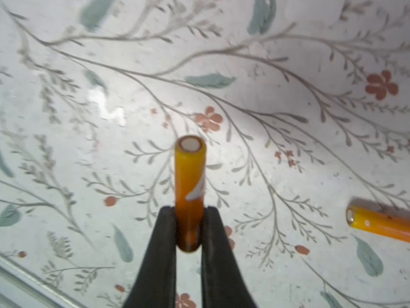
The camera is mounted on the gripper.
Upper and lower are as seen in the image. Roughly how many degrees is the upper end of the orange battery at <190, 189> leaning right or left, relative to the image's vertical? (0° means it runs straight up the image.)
Right by 1 degree.
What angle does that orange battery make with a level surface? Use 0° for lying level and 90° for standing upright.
10 degrees.
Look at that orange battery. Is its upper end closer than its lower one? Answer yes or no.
Yes.
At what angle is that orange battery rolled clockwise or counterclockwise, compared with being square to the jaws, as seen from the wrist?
Clockwise by 1 degree.
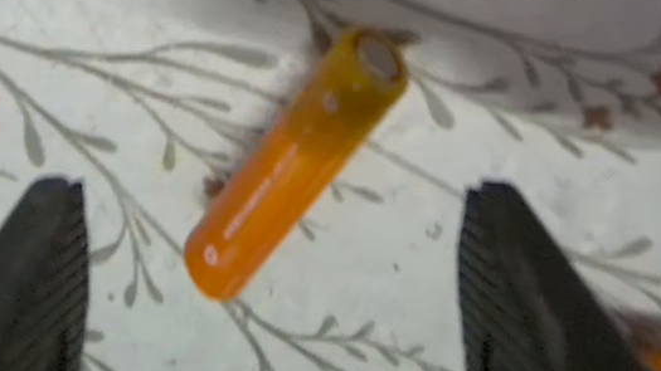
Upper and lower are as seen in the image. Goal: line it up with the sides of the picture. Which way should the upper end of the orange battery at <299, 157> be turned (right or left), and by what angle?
Turn it left by 38 degrees.
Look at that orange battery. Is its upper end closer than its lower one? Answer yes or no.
Yes.
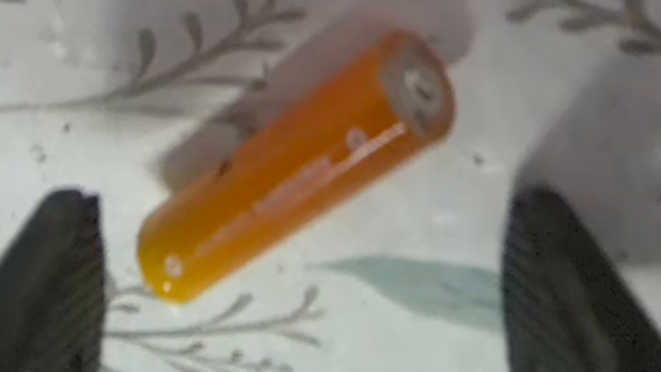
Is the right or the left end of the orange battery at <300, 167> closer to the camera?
Right.
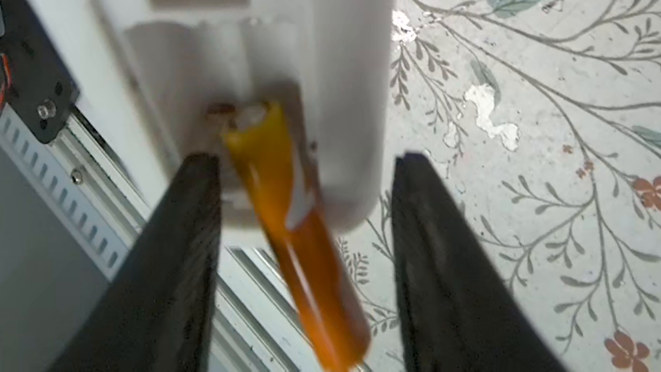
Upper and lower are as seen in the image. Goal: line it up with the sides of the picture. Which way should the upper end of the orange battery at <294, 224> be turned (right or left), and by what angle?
Turn it right by 22 degrees.
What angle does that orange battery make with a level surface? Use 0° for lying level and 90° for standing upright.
12 degrees.
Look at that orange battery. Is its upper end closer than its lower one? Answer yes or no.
Yes.
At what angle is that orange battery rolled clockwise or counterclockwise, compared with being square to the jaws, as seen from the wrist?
Counterclockwise by 20 degrees.
